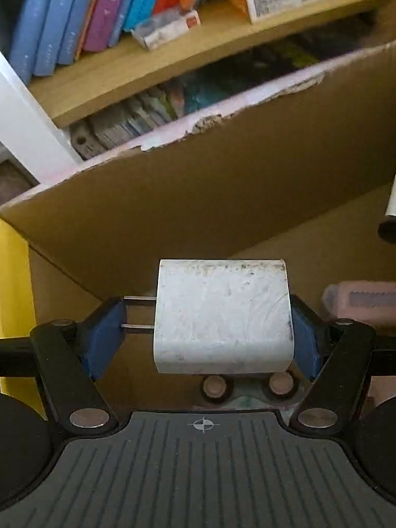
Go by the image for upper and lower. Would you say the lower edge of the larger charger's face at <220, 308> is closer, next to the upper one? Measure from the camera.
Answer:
yes
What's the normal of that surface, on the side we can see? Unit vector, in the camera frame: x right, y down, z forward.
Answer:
x=-0.04, y=-0.50, z=-0.87
